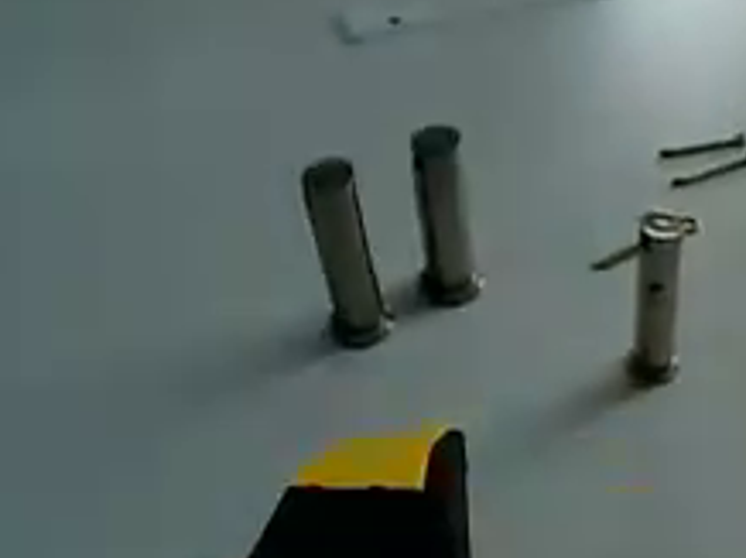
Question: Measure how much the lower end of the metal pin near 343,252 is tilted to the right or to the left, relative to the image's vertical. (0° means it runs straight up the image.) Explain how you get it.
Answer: Ends: lower 368,344; upper 323,159
Result: right by 14°

